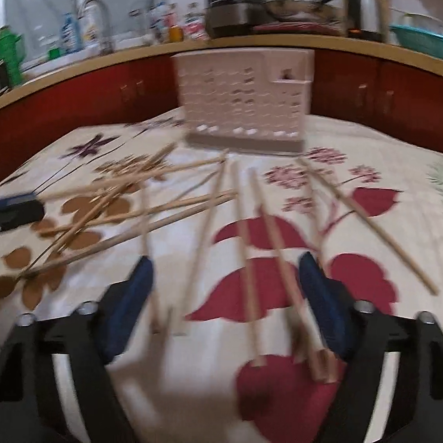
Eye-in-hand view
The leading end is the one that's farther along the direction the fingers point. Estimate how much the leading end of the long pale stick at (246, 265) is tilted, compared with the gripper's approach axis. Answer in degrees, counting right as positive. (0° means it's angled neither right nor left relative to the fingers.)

-2

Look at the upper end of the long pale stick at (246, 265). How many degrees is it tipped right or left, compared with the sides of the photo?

Left by 7 degrees

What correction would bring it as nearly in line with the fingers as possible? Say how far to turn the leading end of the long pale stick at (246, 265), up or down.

Turn it down by 22 degrees

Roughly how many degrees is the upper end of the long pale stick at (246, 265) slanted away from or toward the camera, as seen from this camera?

Away from the camera by 46 degrees

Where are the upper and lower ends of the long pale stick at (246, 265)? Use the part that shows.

(232, 162) and (257, 366)

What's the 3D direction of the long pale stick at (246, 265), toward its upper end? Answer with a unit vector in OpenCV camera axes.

[-0.03, -0.67, 0.74]

